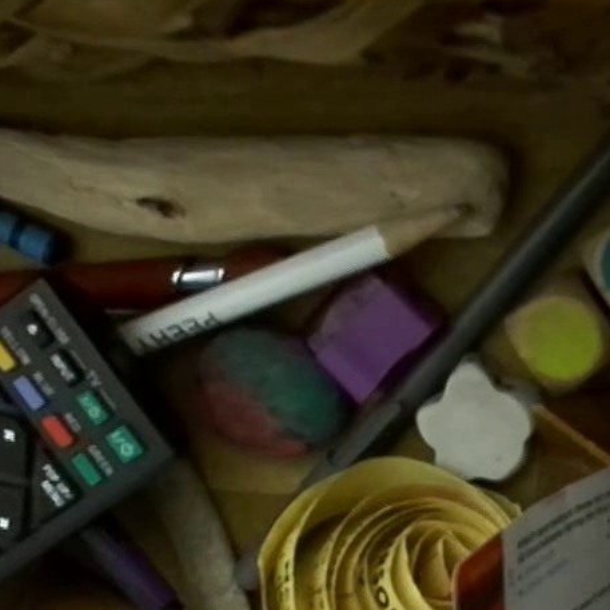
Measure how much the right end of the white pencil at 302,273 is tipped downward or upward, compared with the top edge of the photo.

upward by 21 degrees

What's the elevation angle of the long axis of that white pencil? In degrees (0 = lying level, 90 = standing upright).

3 degrees

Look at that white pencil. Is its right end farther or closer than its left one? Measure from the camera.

closer

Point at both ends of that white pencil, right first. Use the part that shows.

469,208 and 124,343

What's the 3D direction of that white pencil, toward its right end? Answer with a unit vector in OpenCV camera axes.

(0.89, -0.37, -0.26)

